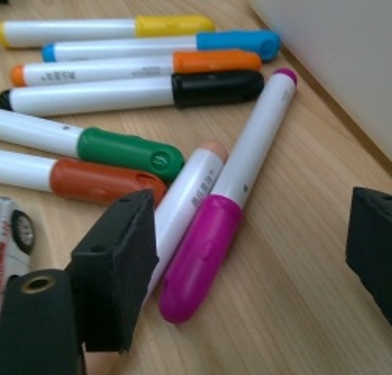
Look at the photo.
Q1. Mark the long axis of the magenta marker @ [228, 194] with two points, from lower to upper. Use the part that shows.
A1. [168, 320] and [288, 69]

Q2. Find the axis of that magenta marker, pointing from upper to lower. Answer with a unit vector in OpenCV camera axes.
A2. x=-0.42, y=0.76, z=-0.49

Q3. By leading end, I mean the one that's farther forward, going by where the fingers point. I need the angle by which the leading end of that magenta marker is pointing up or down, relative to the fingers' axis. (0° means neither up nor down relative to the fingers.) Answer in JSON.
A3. {"direction": "up", "degrees": 38}

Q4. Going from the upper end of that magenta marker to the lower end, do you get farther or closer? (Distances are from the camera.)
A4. closer

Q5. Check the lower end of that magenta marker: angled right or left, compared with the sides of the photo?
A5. left

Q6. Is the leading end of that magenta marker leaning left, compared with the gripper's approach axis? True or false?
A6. false

